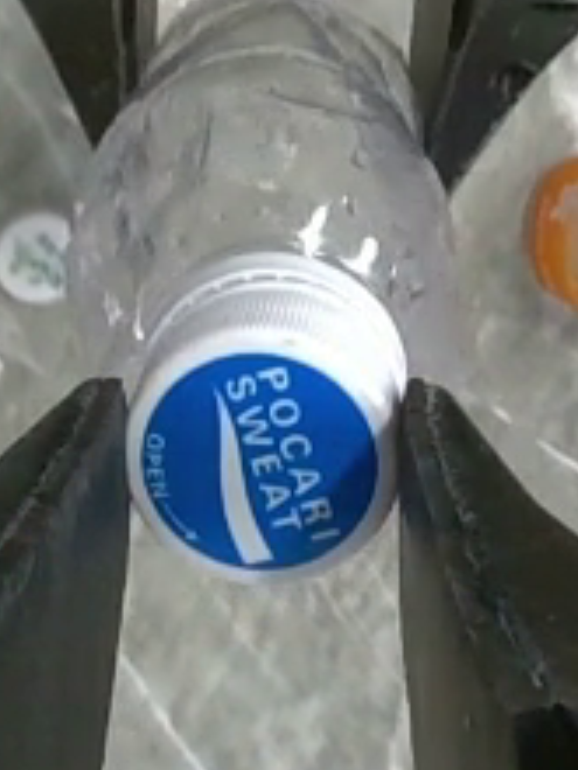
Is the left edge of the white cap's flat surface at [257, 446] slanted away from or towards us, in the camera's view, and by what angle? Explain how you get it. Normal (right, down, forward): (-0.02, 0.28, -0.96)
Result: Away by 2 degrees.
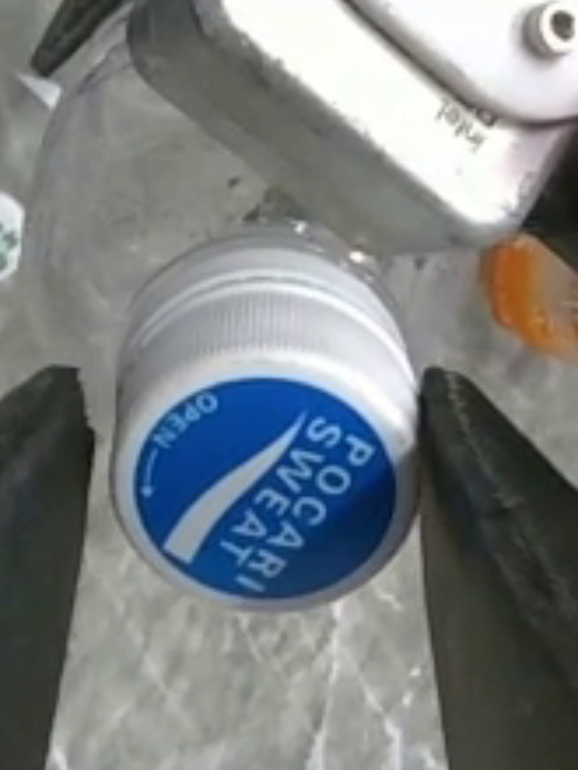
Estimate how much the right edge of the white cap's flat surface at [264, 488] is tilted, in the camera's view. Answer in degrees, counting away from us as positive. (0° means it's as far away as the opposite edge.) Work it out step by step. Normal (right, down, forward): (-0.01, 0.50, -0.86)
Result: -2
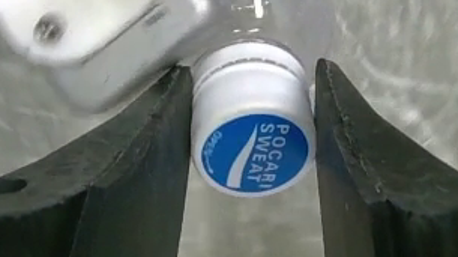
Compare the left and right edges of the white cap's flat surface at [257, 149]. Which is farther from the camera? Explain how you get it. Normal (right, down, forward): (0.10, 0.62, -0.78)
Result: Right.
